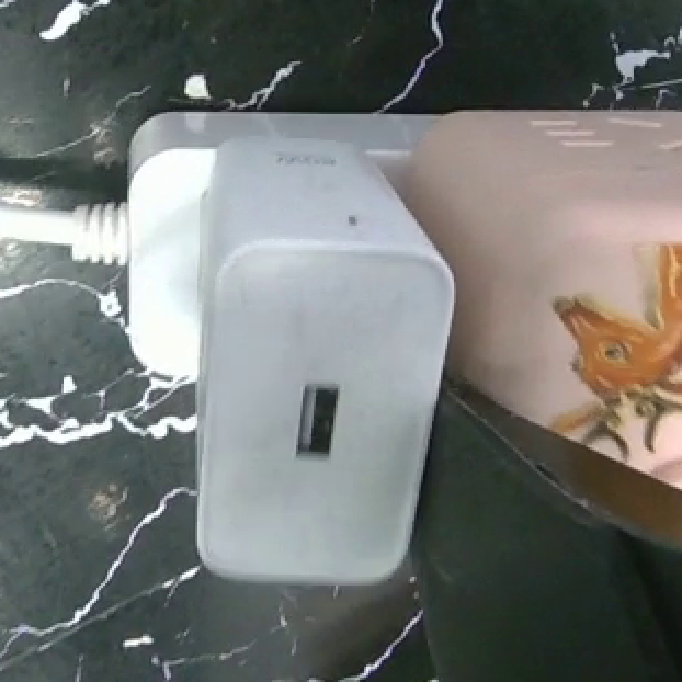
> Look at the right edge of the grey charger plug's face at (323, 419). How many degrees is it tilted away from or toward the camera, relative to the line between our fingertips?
0 deg
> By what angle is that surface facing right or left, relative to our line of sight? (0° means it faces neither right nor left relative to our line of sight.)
Right by 10 deg
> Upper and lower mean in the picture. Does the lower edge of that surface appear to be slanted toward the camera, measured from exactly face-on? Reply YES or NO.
NO
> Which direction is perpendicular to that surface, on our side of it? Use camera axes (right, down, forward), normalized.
(0.17, 0.43, -0.89)
